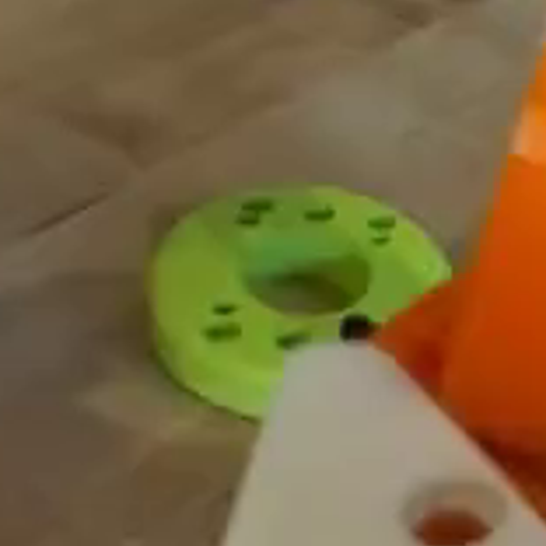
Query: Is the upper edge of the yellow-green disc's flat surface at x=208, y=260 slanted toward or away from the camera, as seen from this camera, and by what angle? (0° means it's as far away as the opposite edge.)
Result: 49 degrees away from the camera.
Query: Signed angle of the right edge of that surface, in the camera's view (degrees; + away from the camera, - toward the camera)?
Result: 2
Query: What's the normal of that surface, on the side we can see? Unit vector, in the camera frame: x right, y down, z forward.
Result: [0.06, -0.74, -0.67]
